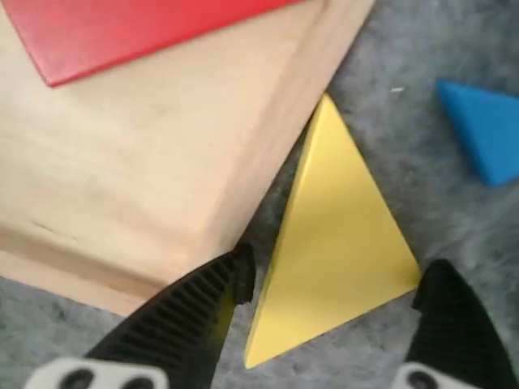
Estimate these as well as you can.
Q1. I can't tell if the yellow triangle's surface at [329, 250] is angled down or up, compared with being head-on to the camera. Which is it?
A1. down

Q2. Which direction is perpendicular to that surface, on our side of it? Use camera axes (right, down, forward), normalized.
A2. [0.03, 0.36, -0.93]

